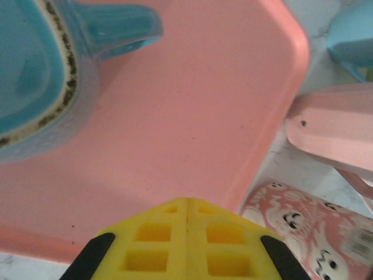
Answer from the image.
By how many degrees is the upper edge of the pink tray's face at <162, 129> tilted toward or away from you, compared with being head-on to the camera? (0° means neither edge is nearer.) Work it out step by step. Normal (right, down, forward): [0.45, 0.17, -0.88]
Result: 8° toward
